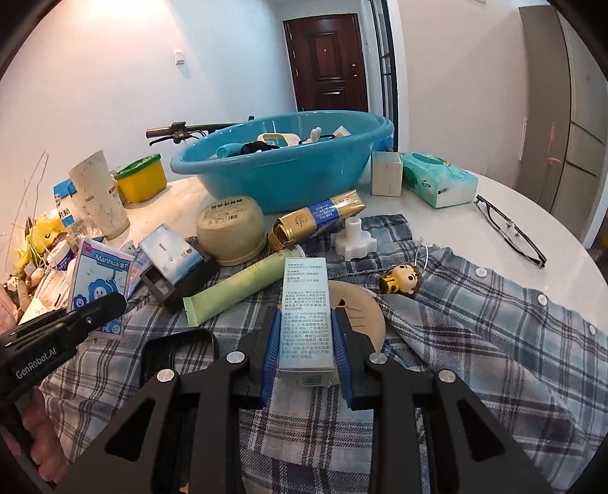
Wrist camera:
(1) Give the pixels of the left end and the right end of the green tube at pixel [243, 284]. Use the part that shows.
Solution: [185, 319] and [302, 249]
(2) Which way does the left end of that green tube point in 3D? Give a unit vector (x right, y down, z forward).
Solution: [-0.85, 0.50, -0.18]
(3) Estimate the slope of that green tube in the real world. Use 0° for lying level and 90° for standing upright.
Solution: 10 degrees
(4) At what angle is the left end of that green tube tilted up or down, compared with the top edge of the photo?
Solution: Down by 31 degrees
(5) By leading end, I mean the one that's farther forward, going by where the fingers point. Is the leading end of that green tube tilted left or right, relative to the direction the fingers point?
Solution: Right
